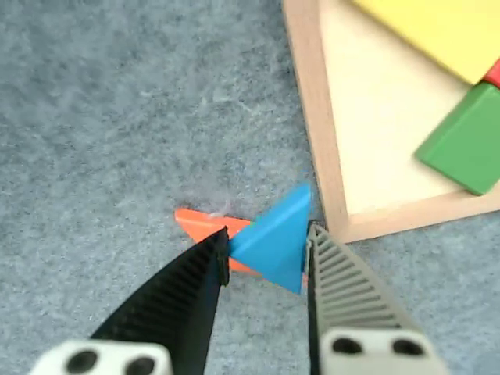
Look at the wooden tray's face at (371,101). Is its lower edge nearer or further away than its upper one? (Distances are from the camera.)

further away

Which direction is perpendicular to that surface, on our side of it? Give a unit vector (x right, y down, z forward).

x=0.04, y=0.53, z=-0.85

